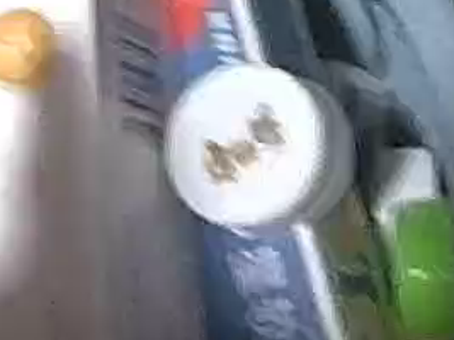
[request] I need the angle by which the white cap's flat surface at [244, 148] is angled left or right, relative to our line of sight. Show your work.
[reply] Normal (right, down, forward): x=-0.35, y=-0.03, z=-0.94
Result: 20° left
